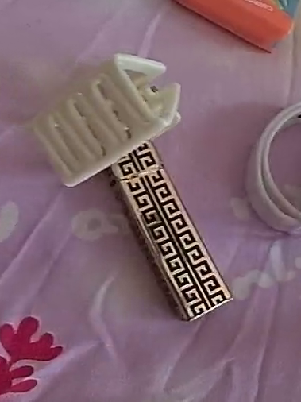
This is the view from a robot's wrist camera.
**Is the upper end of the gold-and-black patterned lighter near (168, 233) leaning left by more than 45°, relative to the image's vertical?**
no

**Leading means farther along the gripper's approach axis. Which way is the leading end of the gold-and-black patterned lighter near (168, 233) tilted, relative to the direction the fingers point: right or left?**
left

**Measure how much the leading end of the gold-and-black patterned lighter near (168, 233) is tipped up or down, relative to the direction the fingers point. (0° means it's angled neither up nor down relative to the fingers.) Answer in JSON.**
{"direction": "up", "degrees": 34}

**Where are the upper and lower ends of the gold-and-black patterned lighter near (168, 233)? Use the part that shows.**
(128, 150) and (210, 313)

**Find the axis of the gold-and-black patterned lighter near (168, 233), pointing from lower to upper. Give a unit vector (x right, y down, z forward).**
[-0.42, -0.91, 0.08]

